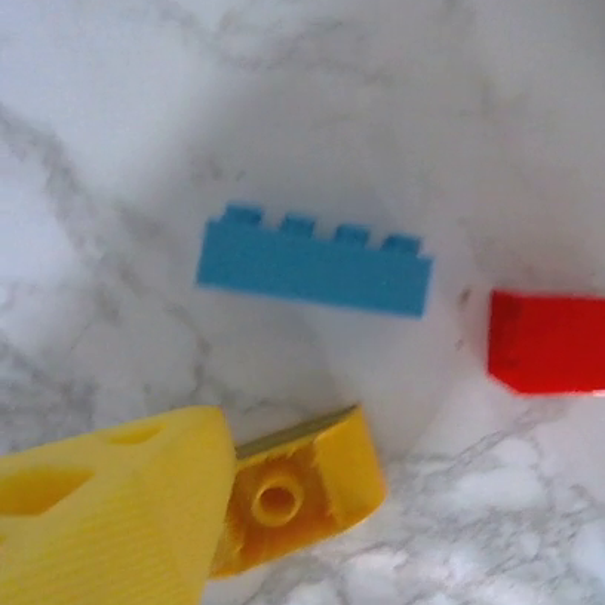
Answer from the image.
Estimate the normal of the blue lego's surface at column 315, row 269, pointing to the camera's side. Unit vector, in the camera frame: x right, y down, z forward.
[0.00, 0.12, -0.99]
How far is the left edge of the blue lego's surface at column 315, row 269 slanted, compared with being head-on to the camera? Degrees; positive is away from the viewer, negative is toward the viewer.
-1
